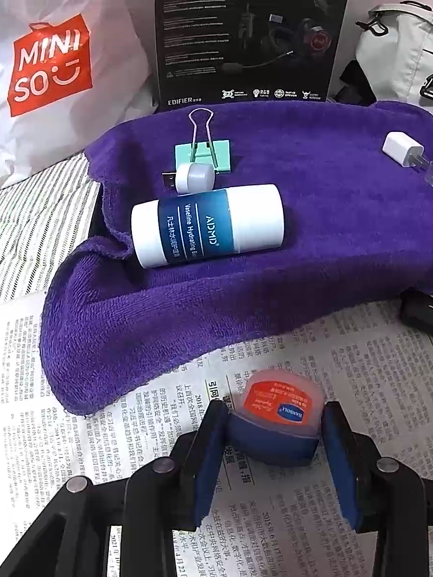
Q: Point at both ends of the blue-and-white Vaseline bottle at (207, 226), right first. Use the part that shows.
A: (283, 214) and (133, 244)
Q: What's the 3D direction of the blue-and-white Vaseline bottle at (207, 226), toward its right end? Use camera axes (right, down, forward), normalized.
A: [0.98, -0.20, 0.00]
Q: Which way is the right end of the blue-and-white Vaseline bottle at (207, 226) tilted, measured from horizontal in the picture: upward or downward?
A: Up
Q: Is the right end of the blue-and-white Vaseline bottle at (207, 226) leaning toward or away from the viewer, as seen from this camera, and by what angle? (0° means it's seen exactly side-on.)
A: Away by 1 deg
